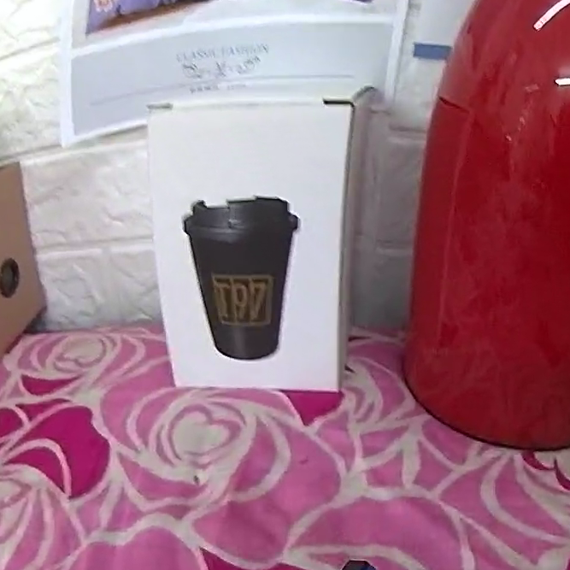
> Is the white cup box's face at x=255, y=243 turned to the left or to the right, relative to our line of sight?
to the left
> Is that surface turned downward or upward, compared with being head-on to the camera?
downward
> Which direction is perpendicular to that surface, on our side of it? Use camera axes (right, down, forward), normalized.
x=-0.19, y=0.43, z=-0.88
